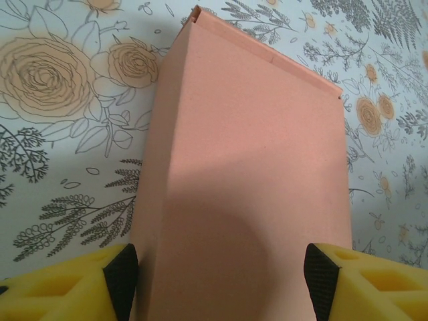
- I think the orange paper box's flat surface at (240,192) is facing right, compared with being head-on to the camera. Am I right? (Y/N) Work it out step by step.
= Normal (right, down, forward): (0.49, -0.21, -0.85)
Result: Y
